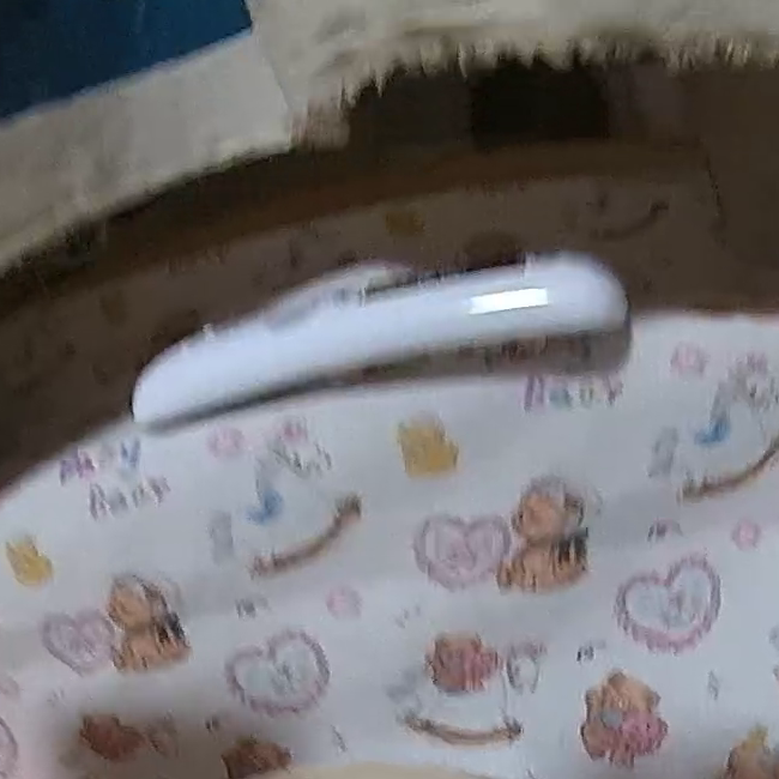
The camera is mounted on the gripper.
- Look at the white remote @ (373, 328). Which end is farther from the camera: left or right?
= Left.
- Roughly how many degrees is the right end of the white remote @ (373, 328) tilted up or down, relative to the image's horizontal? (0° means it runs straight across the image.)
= Up by 13°.
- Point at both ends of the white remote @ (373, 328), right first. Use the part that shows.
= (625, 291) and (128, 402)
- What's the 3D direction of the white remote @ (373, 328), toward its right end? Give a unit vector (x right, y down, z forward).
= [0.95, -0.19, -0.26]
